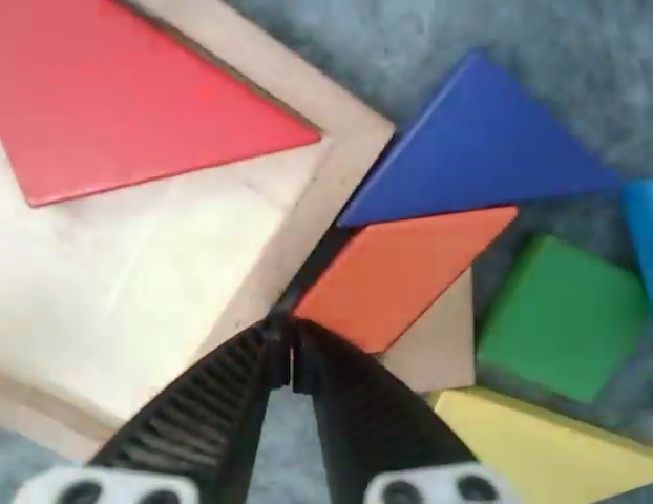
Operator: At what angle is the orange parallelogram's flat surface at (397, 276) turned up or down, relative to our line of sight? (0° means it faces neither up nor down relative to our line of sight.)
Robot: 26° down
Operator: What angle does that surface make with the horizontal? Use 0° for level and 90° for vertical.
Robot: 5°
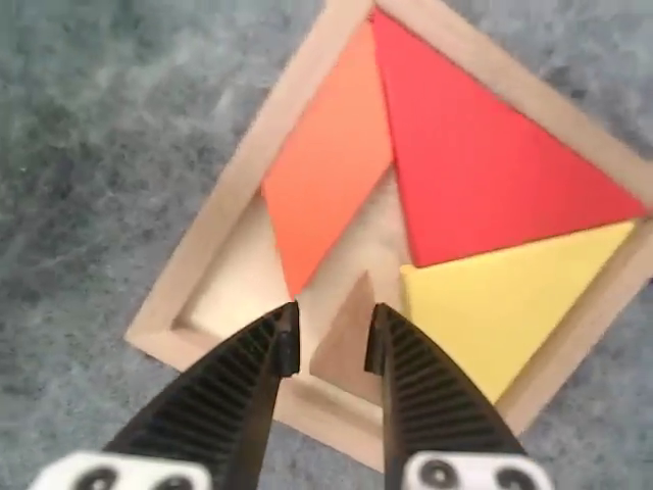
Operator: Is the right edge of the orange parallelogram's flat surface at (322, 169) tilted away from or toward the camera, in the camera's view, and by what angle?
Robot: 2° toward the camera
